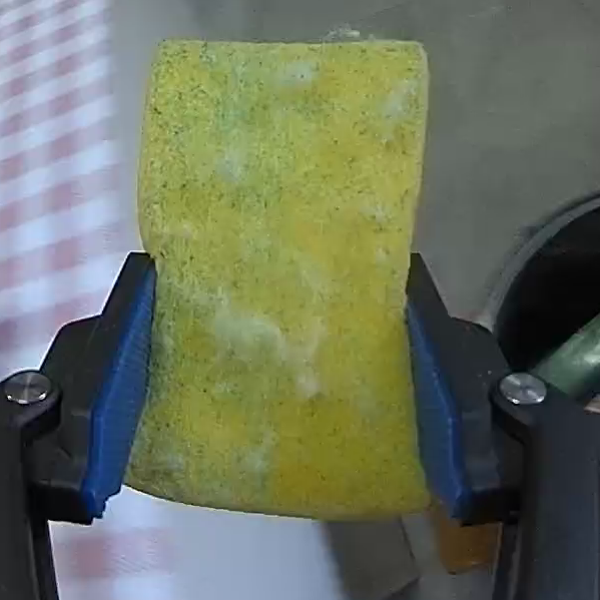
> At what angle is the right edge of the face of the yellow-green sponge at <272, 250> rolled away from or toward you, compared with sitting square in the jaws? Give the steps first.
Normal (right, down, forward): (-0.10, -0.16, -0.98)
Line between the fingertips: (1.00, -0.01, 0.06)
Result: Toward by 9°
